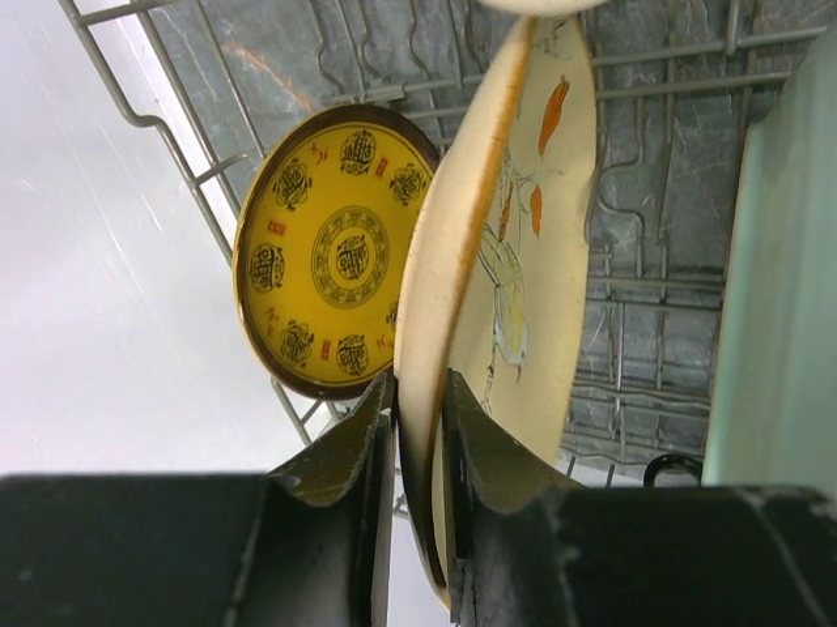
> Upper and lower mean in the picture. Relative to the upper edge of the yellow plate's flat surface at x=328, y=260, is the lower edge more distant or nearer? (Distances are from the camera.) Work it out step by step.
Normal (right, down, forward): x=0.76, y=0.21, z=-0.62
Result: more distant
